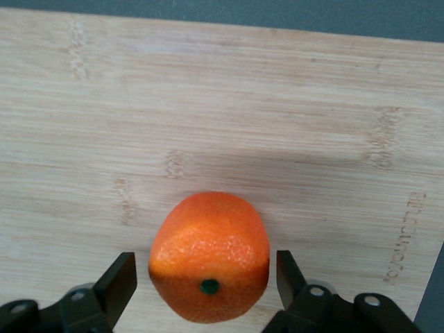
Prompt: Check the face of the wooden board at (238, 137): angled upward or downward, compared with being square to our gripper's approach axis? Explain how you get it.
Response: Normal (right, down, forward): x=-0.07, y=0.28, z=-0.96
Fingers: x=0.01, y=-0.08, z=1.00
Result: downward

